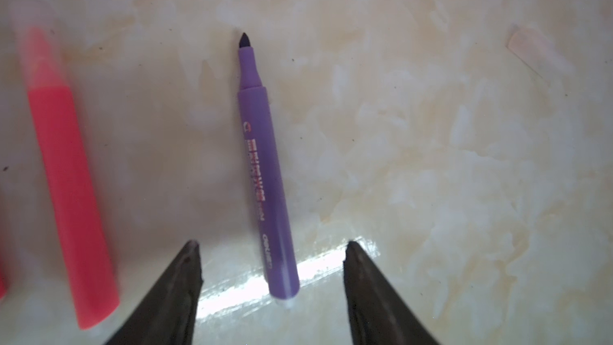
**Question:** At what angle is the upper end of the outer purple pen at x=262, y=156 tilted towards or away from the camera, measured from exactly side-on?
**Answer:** 8 deg towards

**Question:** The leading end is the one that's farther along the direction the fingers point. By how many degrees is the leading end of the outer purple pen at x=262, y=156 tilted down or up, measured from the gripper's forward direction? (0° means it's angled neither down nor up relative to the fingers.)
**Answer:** 60 deg up

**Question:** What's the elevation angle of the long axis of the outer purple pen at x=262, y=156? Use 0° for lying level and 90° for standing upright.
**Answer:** 1 deg

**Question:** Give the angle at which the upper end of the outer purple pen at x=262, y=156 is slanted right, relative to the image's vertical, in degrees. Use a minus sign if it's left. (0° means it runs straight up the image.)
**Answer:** -9

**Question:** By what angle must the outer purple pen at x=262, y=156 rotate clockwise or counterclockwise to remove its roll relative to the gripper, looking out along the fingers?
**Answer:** turn it 12 deg clockwise

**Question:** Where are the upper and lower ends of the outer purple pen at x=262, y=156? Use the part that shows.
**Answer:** x=242, y=33 and x=286, y=299

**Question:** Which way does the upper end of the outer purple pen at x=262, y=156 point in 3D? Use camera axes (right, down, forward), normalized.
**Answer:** x=-0.17, y=-0.97, z=-0.20

